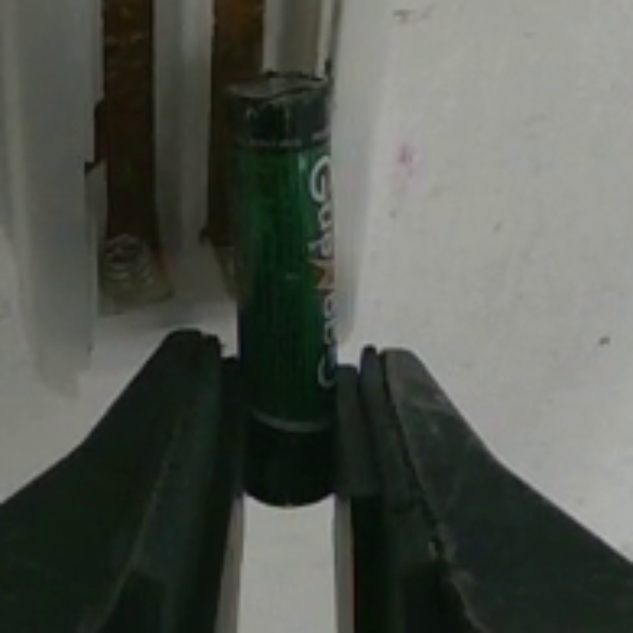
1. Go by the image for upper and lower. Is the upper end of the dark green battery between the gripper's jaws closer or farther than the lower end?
Closer
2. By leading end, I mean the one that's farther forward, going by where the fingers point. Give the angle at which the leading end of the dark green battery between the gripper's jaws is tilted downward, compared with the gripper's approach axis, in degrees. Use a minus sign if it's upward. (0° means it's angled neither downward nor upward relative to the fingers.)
-59
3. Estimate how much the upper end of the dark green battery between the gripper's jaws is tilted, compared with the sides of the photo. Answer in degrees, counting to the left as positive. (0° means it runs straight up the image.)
1
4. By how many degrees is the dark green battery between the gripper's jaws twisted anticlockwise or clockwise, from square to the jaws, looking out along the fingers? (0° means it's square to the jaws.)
0 degrees
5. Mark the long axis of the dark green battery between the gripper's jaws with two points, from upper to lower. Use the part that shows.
<282, 72> and <287, 505>
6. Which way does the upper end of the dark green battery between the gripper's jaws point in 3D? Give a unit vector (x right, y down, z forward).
x=0.00, y=-0.91, z=-0.41
